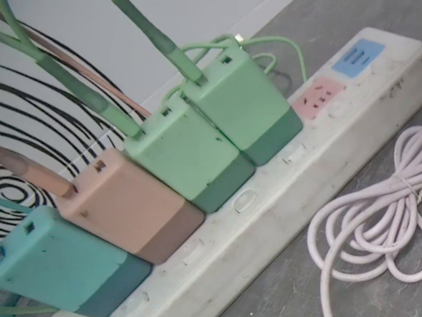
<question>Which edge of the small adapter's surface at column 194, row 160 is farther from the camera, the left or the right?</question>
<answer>right</answer>
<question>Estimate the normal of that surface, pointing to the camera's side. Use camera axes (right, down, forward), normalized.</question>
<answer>x=0.21, y=0.24, z=-0.95</answer>
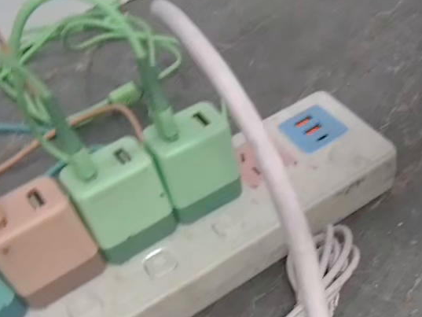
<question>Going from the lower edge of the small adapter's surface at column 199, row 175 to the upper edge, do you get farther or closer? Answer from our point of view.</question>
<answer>closer</answer>
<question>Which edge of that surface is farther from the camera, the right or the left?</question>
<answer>right</answer>
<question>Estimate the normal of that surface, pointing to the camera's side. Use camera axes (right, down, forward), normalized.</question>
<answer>x=0.46, y=0.46, z=-0.76</answer>
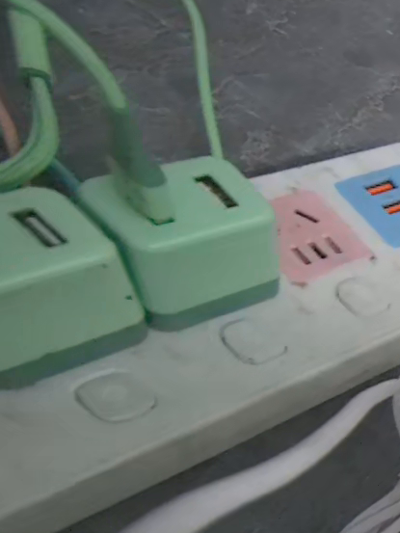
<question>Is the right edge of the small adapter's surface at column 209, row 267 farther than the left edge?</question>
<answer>yes</answer>
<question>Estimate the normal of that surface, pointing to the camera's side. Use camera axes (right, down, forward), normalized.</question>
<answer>x=0.50, y=0.68, z=-0.53</answer>
